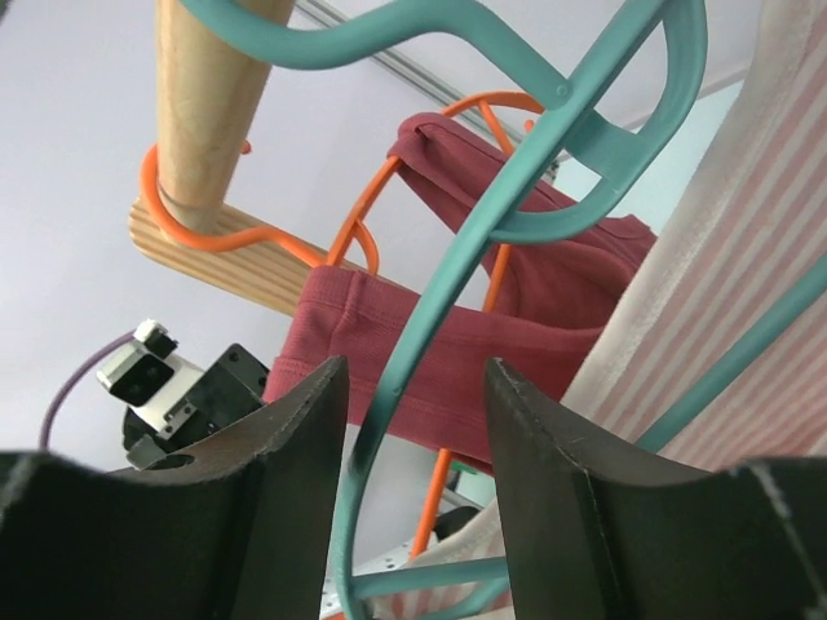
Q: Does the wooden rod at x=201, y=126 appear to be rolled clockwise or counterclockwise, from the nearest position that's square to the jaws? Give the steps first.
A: Ends: lower x=190, y=231; upper x=212, y=9
Axis, upper to lower (right, down, forward): (-0.42, 0.12, 0.90)
Fingers: (0.01, -0.77, 0.64)
Result: Clockwise
